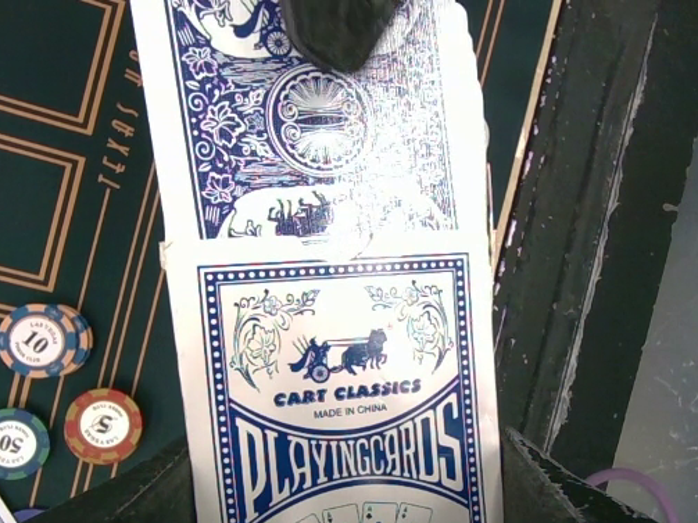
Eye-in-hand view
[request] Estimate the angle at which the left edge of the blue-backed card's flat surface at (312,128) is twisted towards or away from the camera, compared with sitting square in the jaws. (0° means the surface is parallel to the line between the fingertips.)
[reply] 12° towards
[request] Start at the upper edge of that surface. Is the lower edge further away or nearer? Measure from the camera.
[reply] Nearer
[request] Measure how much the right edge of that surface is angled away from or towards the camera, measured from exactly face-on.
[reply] 6° away
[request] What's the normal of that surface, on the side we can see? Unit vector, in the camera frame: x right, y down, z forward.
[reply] x=0.16, y=-0.09, z=-0.98
